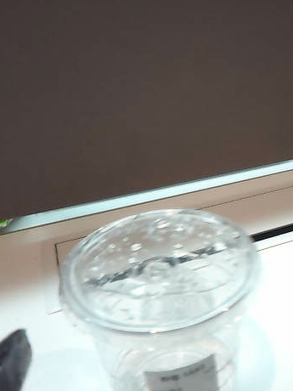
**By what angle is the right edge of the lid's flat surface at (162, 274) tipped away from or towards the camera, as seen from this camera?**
5 deg towards the camera

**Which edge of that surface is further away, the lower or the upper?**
The upper edge

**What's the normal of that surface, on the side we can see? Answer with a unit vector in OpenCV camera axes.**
(-0.07, -0.85, -0.53)

